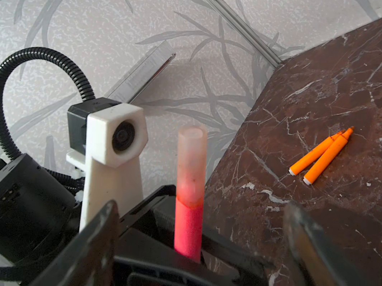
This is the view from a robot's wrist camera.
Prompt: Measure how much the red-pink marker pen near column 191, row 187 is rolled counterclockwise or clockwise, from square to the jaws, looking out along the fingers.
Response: 2 degrees clockwise.

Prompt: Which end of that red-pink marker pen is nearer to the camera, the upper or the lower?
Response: Upper.

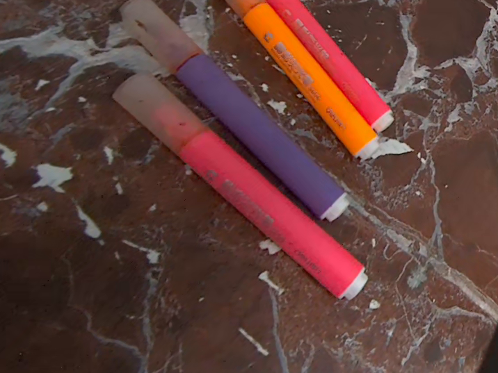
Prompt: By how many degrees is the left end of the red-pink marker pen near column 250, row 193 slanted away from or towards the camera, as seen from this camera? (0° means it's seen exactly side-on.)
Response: 6 degrees away.

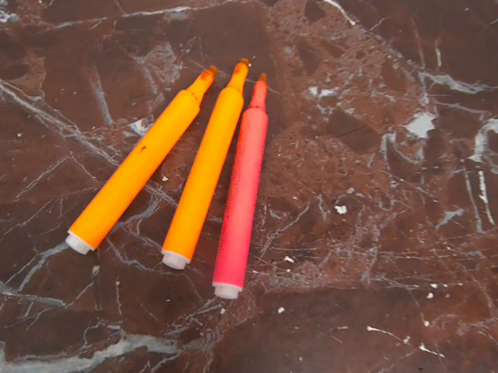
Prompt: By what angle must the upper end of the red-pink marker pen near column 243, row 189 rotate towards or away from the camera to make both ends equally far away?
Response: Turn it 24 degrees towards the camera.

